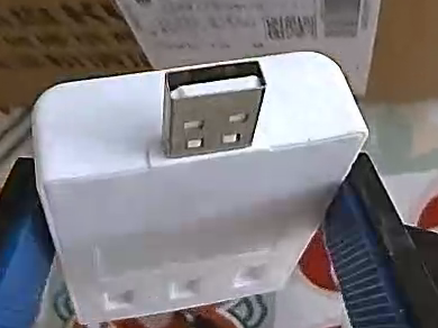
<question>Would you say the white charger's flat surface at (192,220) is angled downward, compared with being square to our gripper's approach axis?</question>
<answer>Yep.</answer>
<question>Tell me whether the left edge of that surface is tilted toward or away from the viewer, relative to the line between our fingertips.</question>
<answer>Toward.</answer>
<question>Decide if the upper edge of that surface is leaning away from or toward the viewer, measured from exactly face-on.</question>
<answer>Toward.</answer>
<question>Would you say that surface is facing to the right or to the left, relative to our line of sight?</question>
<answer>Right.</answer>
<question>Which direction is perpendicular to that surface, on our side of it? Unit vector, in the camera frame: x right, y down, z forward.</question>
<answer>x=0.18, y=0.85, z=-0.50</answer>
